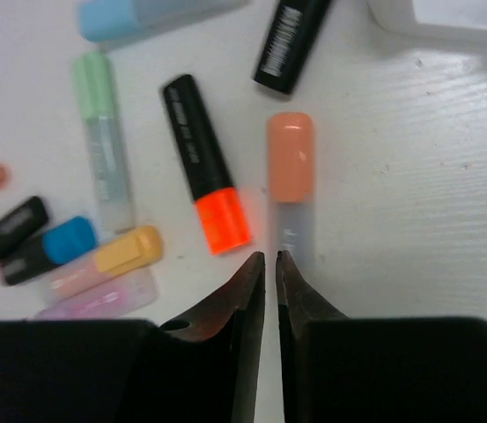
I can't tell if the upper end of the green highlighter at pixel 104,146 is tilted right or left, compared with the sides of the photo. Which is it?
left
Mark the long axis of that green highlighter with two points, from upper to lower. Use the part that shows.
87,51 and 120,232
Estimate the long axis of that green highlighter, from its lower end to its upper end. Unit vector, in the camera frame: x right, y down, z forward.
(-0.12, -0.98, -0.15)
